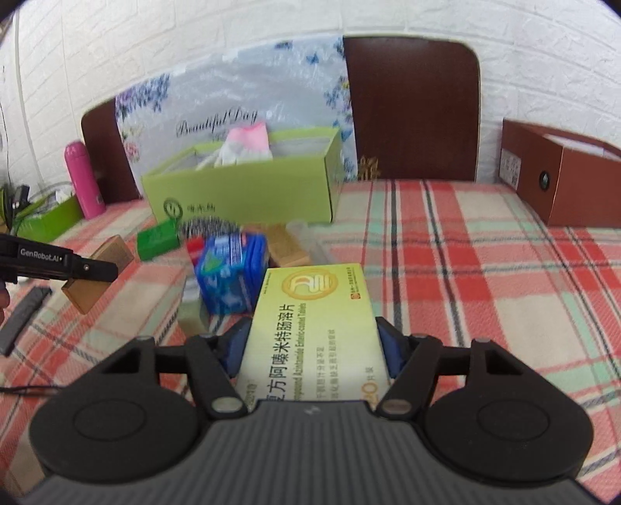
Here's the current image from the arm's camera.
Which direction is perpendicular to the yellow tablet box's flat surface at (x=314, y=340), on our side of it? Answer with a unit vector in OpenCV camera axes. (-0.06, -0.82, -0.57)
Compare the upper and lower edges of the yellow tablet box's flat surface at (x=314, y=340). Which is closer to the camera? lower
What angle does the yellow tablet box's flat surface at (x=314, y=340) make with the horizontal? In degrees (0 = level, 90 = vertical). 4°
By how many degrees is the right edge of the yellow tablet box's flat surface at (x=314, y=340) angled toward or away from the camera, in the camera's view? toward by 4°
